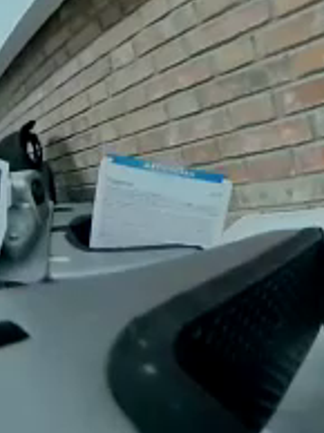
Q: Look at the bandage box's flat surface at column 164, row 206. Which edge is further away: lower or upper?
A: Lower
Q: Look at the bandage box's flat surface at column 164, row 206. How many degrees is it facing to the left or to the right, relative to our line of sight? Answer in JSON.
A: {"direction": "left", "degrees": 3}
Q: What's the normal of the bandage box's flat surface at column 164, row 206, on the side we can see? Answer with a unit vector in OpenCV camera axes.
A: [-0.05, 0.38, -0.92]
